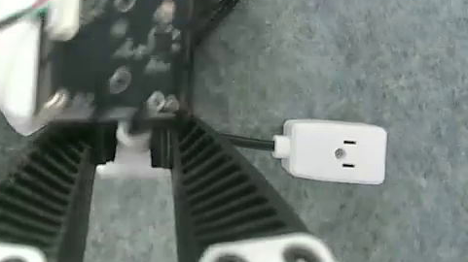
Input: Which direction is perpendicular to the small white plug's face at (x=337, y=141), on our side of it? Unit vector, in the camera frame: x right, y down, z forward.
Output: [0.20, 0.10, -0.97]
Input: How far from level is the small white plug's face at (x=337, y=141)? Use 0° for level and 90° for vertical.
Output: 7°.
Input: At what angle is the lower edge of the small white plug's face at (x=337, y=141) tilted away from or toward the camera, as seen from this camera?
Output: 7° away from the camera.
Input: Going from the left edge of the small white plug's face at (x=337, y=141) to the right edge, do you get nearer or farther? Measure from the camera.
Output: Farther.
